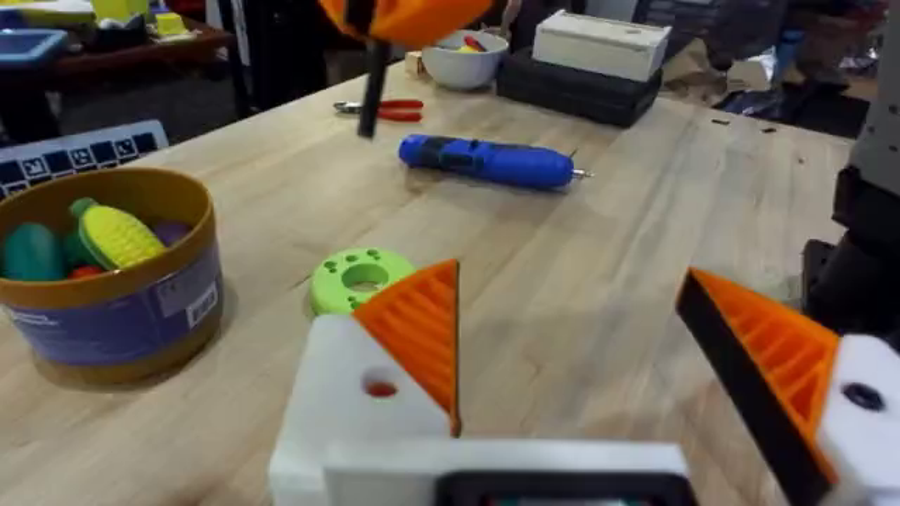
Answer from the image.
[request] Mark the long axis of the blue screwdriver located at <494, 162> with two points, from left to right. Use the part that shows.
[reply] <400, 146> and <590, 178>
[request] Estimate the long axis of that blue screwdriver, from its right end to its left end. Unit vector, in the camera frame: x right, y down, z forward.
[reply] [-0.96, -0.20, 0.20]
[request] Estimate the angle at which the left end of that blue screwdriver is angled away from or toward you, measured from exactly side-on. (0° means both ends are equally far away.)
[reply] 9° away from me.
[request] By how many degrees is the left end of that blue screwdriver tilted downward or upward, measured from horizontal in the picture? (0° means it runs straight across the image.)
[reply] 9° upward.
